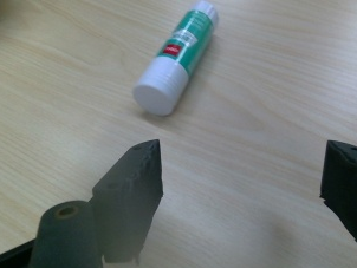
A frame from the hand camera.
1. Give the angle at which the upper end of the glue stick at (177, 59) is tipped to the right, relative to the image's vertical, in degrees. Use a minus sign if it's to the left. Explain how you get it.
Ends: upper (212, 5); lower (145, 109)
Result: 32
